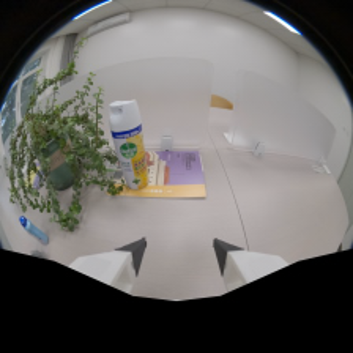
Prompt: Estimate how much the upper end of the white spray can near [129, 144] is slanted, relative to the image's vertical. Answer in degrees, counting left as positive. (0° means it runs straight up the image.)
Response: 11

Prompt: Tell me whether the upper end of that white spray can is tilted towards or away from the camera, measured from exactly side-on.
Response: Towards

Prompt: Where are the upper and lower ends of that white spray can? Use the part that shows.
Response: [122, 100] and [139, 188]

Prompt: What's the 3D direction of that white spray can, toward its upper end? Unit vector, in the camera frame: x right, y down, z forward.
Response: [0.01, -0.75, -0.66]

